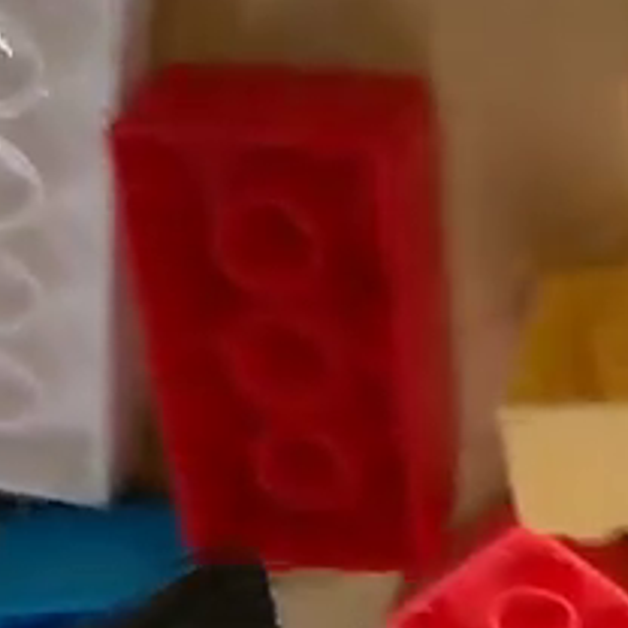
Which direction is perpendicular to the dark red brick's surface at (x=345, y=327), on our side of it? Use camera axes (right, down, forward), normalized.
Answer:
x=-0.27, y=0.47, z=-0.84
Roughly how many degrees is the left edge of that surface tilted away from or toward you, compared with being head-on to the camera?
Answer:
17 degrees away from me
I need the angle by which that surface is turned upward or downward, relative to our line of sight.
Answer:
30 degrees downward
